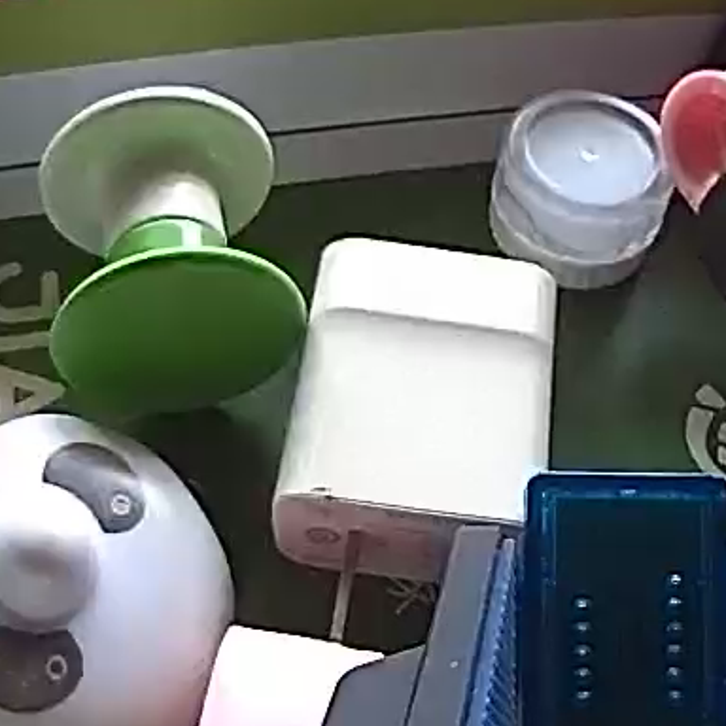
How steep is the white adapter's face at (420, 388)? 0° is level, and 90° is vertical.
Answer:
2°
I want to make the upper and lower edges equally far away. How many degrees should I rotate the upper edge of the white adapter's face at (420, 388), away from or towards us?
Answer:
Turn it 31° towards us
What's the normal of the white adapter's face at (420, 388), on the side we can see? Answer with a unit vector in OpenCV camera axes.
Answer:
(0.06, -0.53, -0.84)
